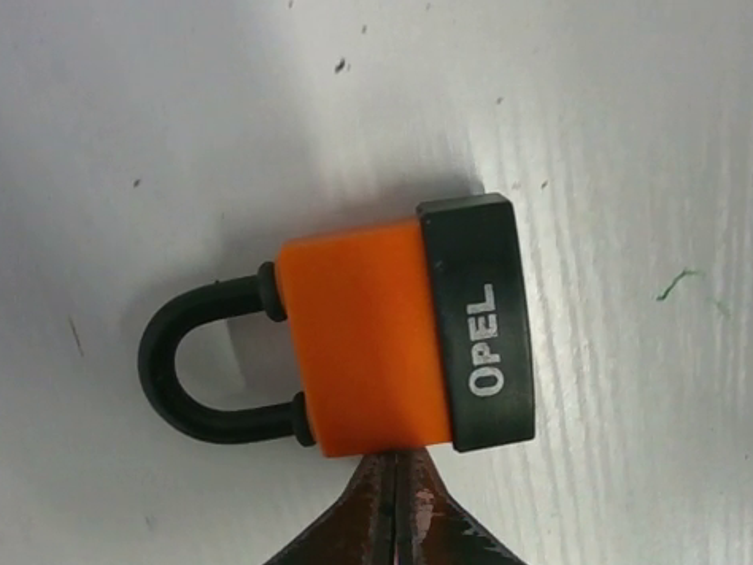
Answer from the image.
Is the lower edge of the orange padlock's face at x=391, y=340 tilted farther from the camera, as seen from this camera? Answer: Yes
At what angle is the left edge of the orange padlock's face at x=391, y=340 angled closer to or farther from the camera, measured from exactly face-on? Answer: 1 degree farther from the camera
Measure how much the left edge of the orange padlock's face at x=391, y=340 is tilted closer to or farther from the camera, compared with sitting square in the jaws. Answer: 0 degrees
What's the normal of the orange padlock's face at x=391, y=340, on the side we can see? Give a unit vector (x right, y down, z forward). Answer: [-0.03, 0.14, -0.99]
